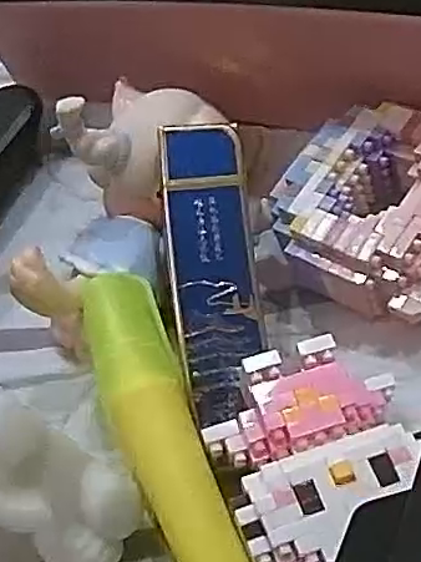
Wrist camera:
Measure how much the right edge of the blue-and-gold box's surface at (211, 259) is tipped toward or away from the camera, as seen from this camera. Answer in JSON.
{"direction": "away", "degrees": 3}
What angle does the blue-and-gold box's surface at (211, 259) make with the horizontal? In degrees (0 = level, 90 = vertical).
33°
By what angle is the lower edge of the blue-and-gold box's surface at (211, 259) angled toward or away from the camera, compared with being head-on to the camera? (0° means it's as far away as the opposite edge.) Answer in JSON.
{"direction": "toward", "degrees": 12}
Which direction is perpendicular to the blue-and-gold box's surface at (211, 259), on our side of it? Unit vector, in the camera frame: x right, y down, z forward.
(0.05, -0.18, -0.98)
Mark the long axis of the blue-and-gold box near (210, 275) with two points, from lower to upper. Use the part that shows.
(228, 423) and (201, 126)
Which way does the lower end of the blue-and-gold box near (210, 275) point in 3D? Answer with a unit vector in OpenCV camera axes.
(0.09, 0.98, -0.18)
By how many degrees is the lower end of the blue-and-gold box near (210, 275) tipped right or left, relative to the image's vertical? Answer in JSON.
{"direction": "right", "degrees": 5}
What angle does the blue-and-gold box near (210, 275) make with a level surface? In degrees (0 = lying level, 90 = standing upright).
23°
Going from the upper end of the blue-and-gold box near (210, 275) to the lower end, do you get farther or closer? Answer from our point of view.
Closer
